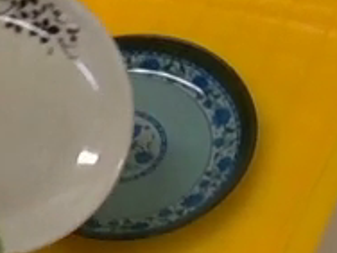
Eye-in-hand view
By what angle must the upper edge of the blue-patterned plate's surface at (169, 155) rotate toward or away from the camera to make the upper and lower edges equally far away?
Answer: Turn it toward the camera by 30 degrees
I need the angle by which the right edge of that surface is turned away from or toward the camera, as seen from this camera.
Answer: Toward the camera by 6 degrees
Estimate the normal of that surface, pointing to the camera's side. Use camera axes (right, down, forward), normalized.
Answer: [-0.09, -0.53, -0.85]
